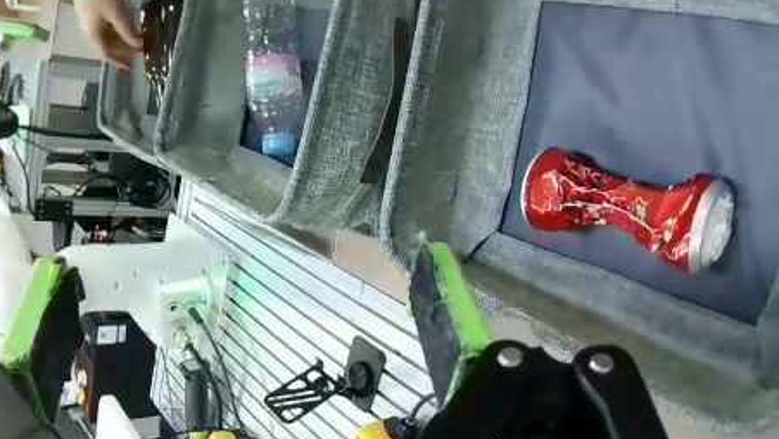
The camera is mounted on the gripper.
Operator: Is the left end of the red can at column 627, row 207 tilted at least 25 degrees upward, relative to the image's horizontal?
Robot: No
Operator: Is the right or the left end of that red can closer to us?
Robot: Right
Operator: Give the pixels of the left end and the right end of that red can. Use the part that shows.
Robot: column 523, row 181 and column 730, row 232
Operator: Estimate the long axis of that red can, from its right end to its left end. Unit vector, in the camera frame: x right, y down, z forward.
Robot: (-0.69, -0.26, 0.67)
